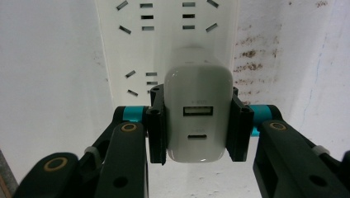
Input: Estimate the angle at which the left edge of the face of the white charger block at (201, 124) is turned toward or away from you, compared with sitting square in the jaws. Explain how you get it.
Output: Normal (right, down, forward): x=0.03, y=0.33, z=-0.95
Line between the fingertips: x=1.00, y=0.01, z=0.01
Result: Toward me by 1 degree
